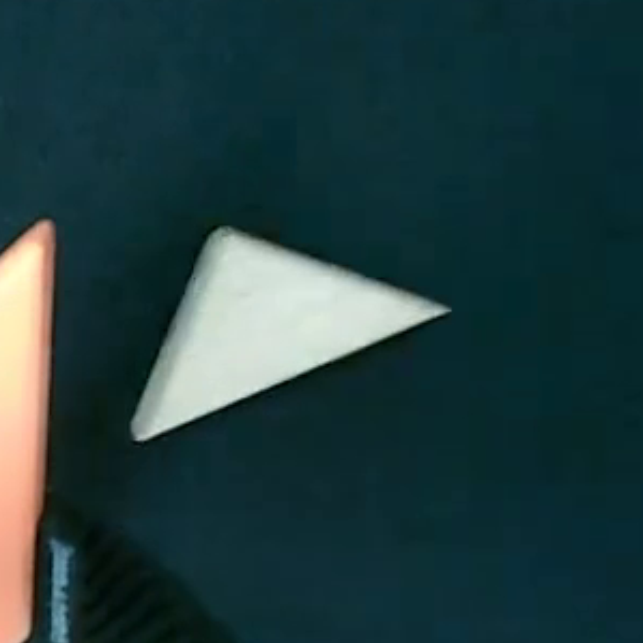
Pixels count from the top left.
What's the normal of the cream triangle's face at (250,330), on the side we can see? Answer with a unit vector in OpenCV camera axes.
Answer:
x=0.28, y=0.28, z=-0.92
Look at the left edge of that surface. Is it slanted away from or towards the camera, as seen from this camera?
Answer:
Towards
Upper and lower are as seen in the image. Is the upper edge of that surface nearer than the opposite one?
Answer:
Yes
